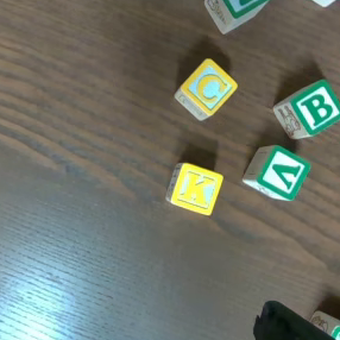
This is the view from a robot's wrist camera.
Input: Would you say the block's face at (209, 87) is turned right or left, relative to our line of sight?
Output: right
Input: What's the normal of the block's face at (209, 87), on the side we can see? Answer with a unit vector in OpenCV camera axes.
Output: x=0.12, y=0.03, z=-0.99
